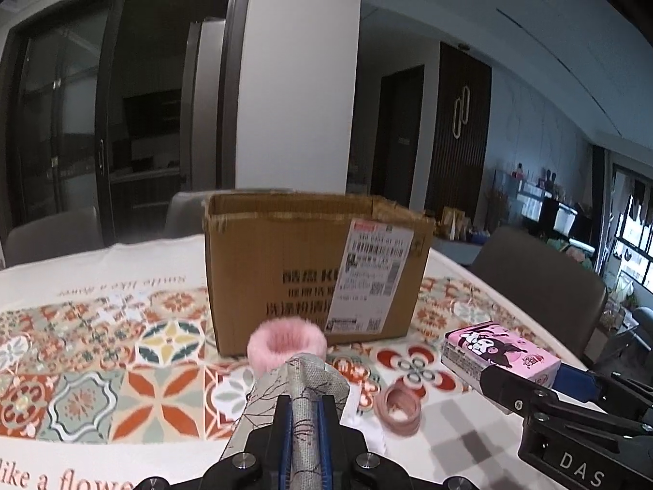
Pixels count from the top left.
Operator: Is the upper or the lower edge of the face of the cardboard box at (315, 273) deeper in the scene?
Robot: lower
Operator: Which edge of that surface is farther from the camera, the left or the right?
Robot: right
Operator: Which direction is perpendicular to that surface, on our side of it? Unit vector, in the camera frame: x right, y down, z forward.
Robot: (0.32, 0.33, -0.89)
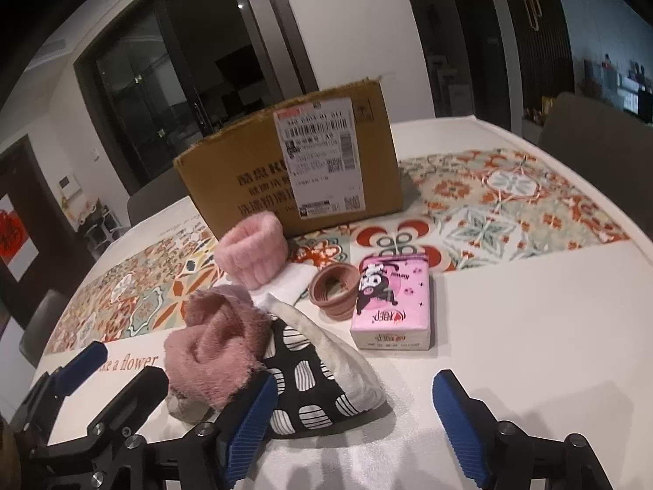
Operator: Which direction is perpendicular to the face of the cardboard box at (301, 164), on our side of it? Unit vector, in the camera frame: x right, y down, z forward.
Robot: (-0.02, 0.59, -0.81)
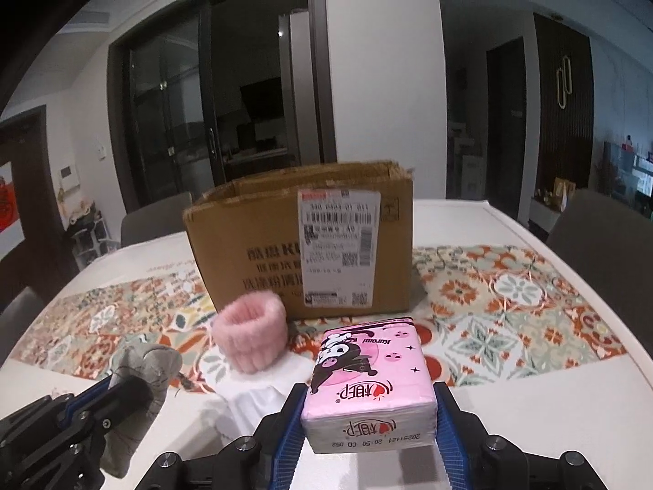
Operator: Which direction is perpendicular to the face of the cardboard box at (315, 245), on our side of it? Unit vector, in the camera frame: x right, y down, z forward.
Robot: (-0.08, 0.41, -0.91)
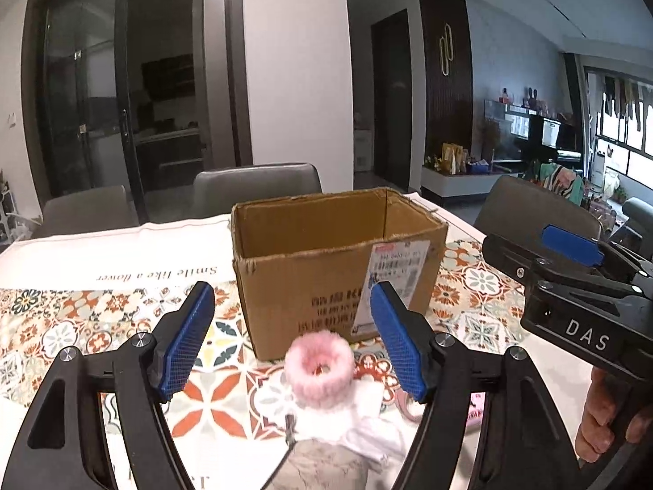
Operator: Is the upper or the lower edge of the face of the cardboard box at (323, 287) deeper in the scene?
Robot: lower
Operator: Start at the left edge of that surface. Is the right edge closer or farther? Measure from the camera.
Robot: farther
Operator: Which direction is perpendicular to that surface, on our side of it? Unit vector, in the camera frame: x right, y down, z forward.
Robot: (0.30, 0.48, -0.82)
